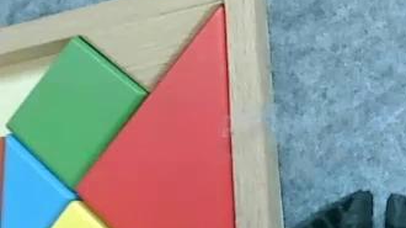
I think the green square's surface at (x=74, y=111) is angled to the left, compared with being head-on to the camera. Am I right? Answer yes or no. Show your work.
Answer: Normal (right, down, forward): (-0.51, -0.24, -0.83)
Result: yes
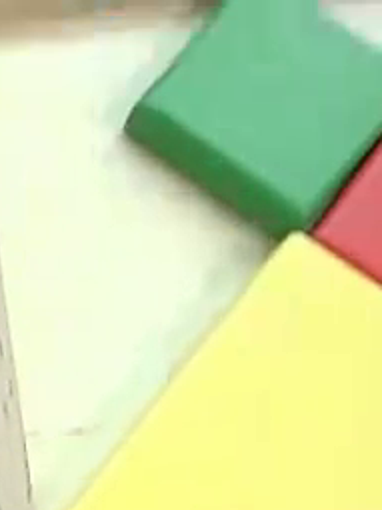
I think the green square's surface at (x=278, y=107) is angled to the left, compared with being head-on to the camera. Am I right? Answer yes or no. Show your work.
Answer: Normal (right, down, forward): (0.33, -0.38, -0.86)
Result: no
